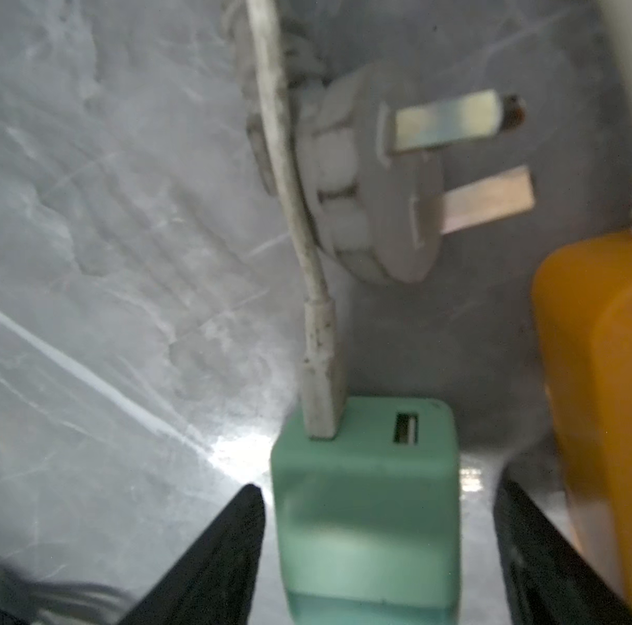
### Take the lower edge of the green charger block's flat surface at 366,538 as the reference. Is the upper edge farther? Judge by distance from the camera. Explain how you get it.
Normal (right, down, forward): x=-0.27, y=0.22, z=-0.94
Result: No

